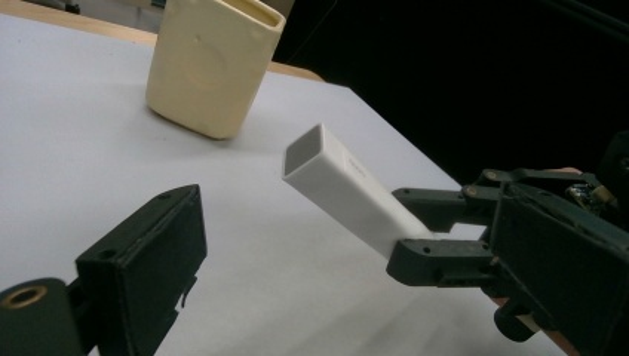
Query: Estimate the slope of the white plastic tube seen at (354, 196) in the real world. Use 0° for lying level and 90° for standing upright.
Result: 19°.
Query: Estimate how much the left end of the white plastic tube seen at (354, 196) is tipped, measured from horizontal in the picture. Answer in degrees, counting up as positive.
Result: 39
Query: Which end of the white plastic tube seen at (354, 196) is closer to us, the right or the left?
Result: The left end.
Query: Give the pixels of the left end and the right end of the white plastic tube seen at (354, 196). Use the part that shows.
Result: (290, 144) and (421, 252)
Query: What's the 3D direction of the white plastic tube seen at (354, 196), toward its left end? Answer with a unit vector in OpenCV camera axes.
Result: (-0.69, -0.54, -0.49)
